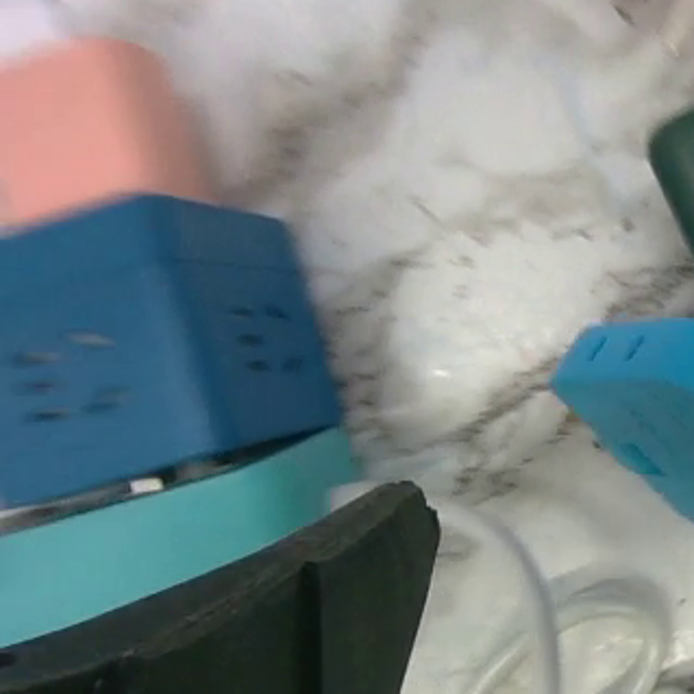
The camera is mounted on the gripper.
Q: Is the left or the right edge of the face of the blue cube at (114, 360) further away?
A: Left.
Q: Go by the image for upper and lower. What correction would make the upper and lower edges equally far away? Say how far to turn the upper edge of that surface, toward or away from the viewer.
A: Turn it 3° away from the viewer.
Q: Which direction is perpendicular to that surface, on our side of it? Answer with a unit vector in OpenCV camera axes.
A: (-0.43, 0.02, -0.90)
